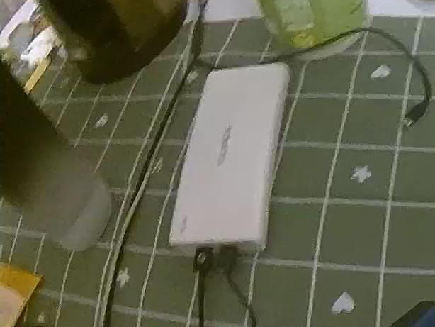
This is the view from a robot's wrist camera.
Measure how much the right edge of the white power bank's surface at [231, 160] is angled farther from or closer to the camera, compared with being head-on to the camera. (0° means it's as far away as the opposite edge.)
25 degrees closer

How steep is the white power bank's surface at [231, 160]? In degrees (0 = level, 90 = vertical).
1 degree

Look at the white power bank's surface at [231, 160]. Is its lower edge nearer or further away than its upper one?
nearer

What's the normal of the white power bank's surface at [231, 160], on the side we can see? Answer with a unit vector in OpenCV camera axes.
[-0.39, -0.52, -0.76]

